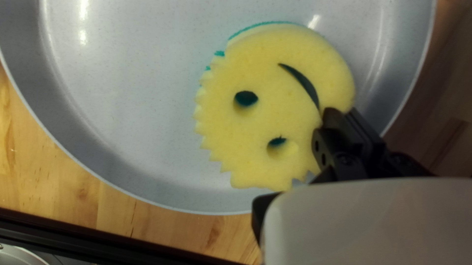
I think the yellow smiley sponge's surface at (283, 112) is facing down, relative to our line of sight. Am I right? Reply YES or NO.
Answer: YES
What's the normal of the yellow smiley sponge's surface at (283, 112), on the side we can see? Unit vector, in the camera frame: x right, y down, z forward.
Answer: (0.00, 0.39, -0.92)
